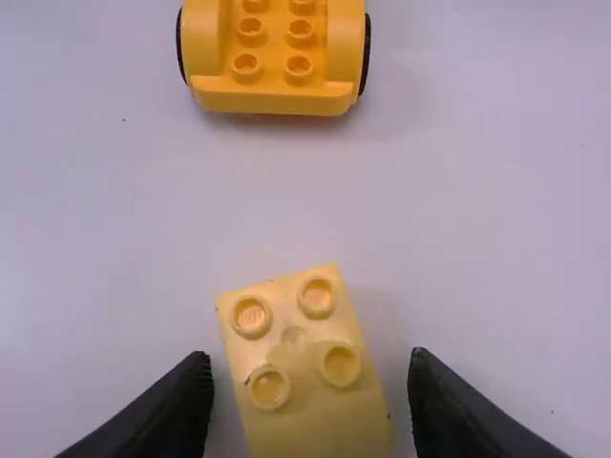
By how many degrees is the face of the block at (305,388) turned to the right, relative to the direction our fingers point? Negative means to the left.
4
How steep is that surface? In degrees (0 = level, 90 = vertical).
3°
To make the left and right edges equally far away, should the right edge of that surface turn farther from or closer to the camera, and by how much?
turn it closer to the camera by 2°
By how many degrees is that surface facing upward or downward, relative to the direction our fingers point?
upward by 45°
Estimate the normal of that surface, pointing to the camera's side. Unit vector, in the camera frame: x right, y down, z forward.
(0.03, -0.34, -0.94)
